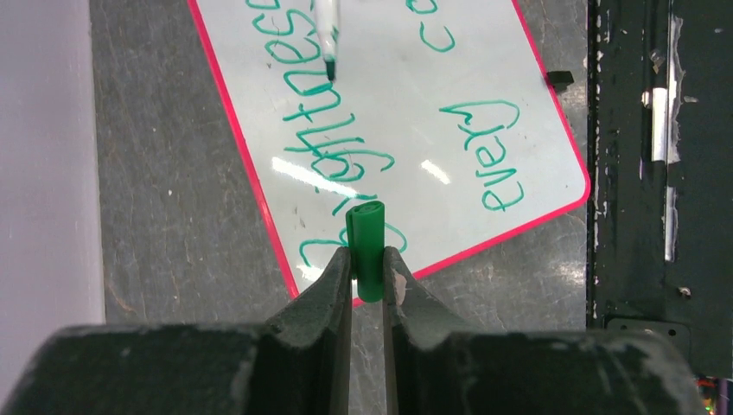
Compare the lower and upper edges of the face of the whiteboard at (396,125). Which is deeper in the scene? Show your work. Normal (right, down, forward): x=0.31, y=-0.19, z=-0.93
Result: the upper edge
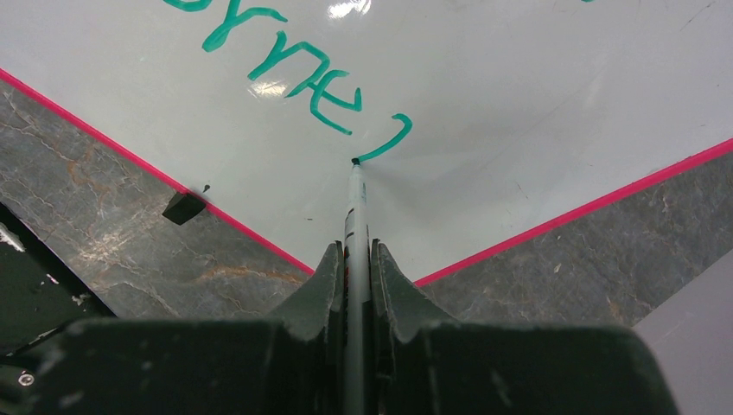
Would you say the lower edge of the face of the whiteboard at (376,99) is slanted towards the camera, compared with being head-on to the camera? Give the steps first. Normal (right, down, forward): x=-0.16, y=0.69, z=-0.71
Result: no
